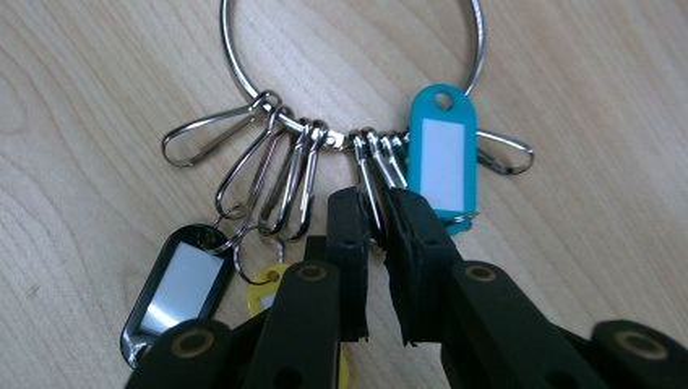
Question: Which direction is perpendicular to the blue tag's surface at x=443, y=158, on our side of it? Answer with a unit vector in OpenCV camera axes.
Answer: (0.10, -0.09, -0.99)

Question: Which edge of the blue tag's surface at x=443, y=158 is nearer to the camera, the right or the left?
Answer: The left edge.

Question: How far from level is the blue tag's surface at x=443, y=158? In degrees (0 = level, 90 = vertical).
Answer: 2°.

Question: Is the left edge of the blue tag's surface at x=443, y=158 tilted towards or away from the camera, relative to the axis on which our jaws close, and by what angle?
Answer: Towards the camera by 5°.

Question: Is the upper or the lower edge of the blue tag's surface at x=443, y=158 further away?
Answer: The upper edge.

